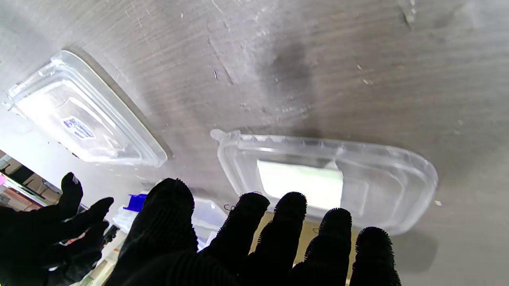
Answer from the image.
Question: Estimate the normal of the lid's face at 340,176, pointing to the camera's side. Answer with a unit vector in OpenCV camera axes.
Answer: [-0.36, 0.69, -0.63]

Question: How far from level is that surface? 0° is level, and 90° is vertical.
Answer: 0 degrees.

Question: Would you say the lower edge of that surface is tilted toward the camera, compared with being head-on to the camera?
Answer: No.

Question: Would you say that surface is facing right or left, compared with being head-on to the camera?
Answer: Left.

